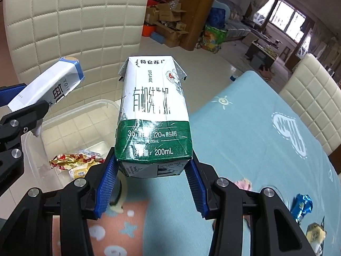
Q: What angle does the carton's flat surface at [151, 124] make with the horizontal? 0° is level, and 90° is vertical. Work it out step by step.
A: Normal (right, down, forward): x=0.16, y=-0.47, z=-0.87
Up: x=0.32, y=-0.55, z=-0.77
Result: 12 degrees
